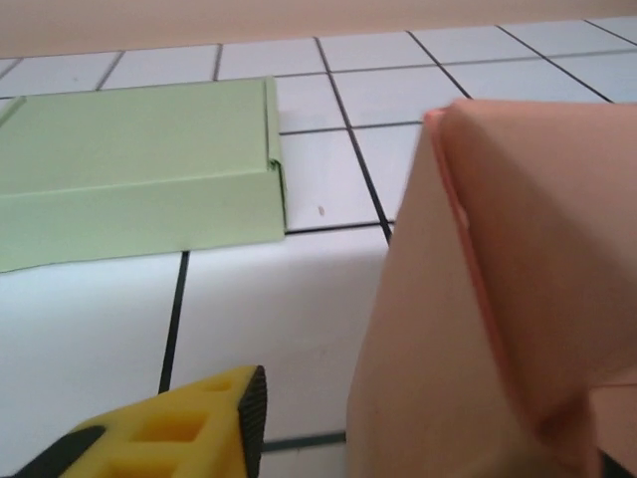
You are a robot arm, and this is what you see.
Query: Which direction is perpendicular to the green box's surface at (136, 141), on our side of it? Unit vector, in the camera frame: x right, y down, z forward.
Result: (-0.02, -0.72, -0.70)
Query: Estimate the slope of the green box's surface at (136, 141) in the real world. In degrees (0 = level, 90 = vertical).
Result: 0 deg.
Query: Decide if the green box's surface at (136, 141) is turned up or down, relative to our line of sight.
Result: Up.
